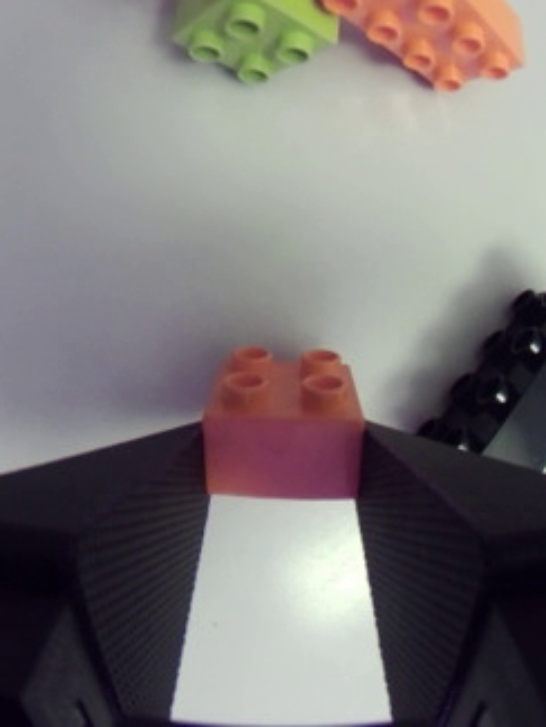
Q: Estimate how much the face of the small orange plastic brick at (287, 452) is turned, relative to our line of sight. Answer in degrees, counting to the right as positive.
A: -1
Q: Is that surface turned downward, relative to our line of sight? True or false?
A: True.
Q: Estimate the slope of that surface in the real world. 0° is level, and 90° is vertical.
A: 18°.
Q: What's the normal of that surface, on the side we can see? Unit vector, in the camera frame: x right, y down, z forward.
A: [-0.05, 0.30, -0.95]
